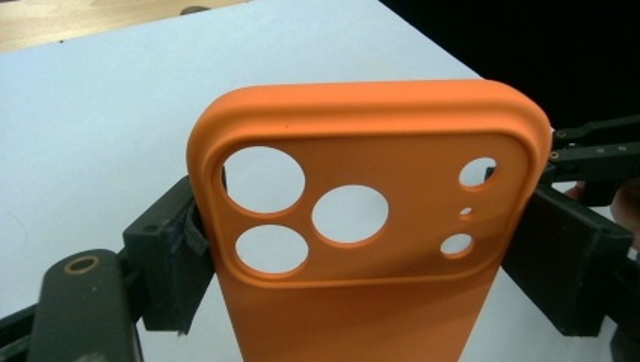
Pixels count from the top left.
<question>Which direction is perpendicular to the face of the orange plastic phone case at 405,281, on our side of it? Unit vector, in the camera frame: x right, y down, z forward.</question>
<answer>[0.03, 0.50, -0.87]</answer>
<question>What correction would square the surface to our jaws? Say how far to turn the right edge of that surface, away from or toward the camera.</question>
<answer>turn it toward the camera by 2 degrees</answer>
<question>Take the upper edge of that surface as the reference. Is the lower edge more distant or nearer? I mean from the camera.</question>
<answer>more distant</answer>
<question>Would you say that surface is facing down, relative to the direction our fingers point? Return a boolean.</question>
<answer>true</answer>
